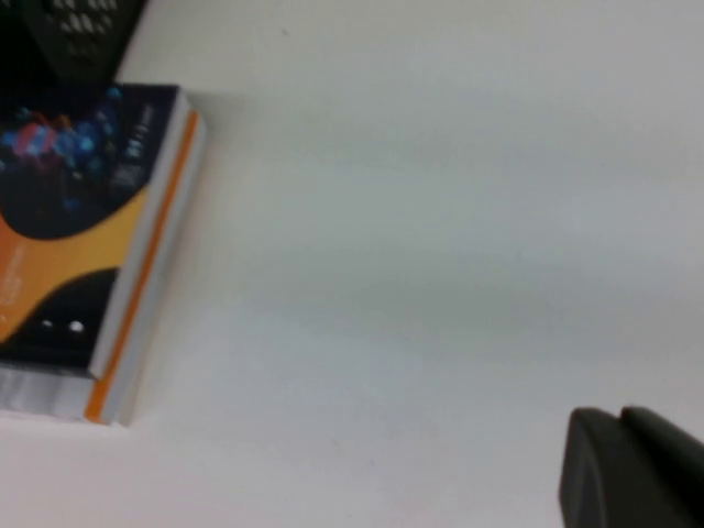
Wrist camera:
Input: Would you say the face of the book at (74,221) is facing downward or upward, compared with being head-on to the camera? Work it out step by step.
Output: Normal (right, down, forward): (-0.04, -0.48, -0.88)
Result: Upward
